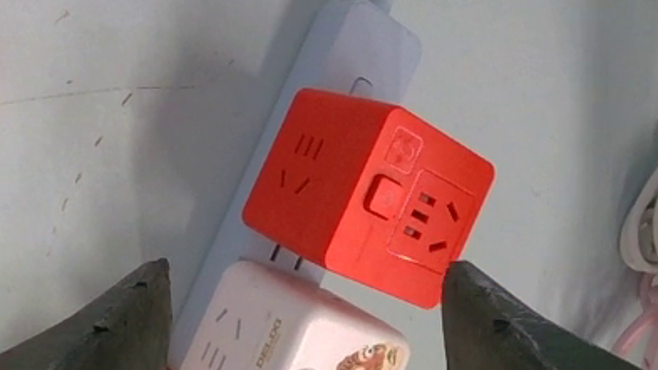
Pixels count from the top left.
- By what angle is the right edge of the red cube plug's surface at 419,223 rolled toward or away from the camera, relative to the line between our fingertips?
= away from the camera by 30 degrees
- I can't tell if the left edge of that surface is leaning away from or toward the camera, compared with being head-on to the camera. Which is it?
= toward the camera
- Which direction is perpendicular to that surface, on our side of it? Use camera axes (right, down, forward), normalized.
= [0.51, 0.17, -0.84]
